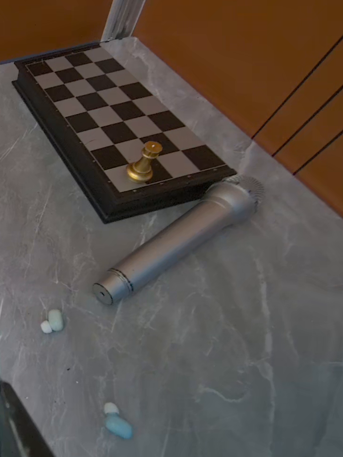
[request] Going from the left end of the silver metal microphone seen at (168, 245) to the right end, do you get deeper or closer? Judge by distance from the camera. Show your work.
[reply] Ends: right (257, 180); left (98, 298)
Axis, left to right (right, down, forward): [0.57, -0.50, 0.65]
Result: Deeper.
